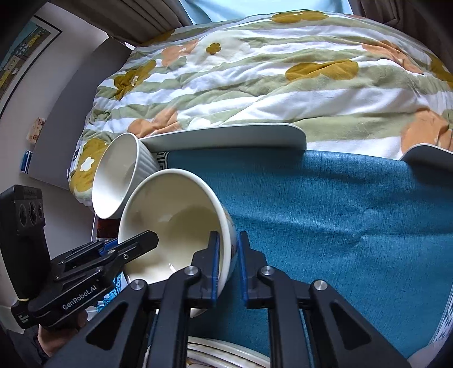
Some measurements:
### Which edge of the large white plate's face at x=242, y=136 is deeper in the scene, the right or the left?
the left edge

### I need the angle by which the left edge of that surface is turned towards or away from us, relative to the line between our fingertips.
away from us by 15 degrees

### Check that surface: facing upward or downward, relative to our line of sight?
downward

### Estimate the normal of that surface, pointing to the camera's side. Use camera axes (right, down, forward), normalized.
(-0.26, 0.89, -0.38)

